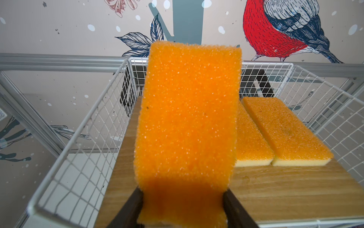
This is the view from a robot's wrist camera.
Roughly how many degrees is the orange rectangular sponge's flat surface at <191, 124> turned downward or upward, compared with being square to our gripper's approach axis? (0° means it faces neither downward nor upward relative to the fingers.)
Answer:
35 deg up
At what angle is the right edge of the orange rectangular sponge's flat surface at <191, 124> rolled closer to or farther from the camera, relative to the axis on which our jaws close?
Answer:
0 deg
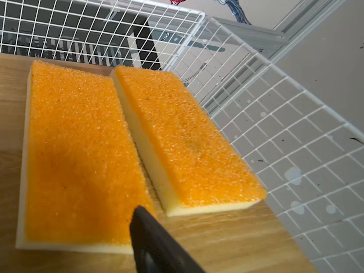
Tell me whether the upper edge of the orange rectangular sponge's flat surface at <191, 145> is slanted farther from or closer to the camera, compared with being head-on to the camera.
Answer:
farther
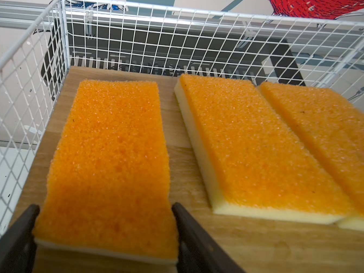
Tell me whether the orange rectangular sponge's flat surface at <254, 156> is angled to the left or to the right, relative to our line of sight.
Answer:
right
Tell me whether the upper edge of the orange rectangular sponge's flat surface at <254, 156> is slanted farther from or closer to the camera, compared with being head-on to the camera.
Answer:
farther
